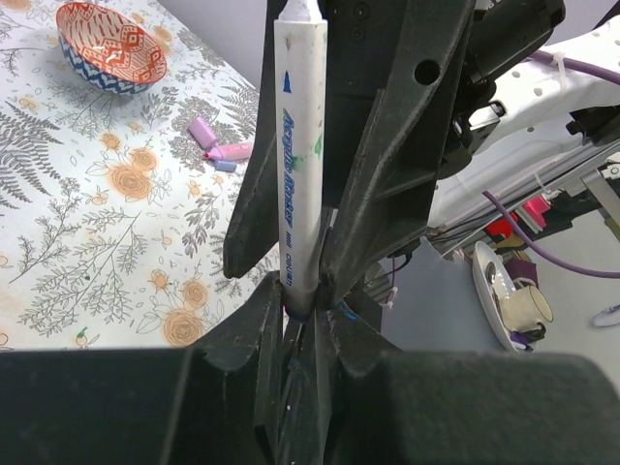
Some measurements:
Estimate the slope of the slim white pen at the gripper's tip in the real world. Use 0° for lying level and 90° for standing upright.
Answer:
47 deg
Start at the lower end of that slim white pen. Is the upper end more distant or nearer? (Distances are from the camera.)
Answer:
nearer
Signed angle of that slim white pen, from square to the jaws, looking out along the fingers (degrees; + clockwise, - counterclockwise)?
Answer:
0
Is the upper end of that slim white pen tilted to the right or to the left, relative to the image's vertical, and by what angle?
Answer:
0 deg
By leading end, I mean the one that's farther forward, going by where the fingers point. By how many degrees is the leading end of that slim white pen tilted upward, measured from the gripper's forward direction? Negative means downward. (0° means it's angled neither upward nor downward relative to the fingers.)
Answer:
70
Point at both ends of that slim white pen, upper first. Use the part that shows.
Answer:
column 299, row 0 and column 300, row 321
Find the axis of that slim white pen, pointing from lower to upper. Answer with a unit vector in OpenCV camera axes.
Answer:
(0.01, -0.87, -0.50)
